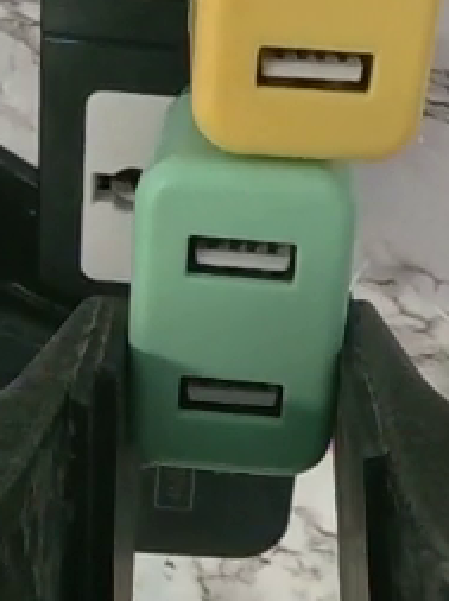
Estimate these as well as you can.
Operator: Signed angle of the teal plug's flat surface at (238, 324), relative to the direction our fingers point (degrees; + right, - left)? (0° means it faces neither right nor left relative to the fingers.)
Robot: -6
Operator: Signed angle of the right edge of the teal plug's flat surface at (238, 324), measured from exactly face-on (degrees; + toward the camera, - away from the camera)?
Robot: 7
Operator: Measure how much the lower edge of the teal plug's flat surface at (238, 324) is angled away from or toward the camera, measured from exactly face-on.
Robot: 22° away.
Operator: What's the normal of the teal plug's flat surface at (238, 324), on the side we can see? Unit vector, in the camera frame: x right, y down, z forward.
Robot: x=-0.13, y=0.35, z=-0.93
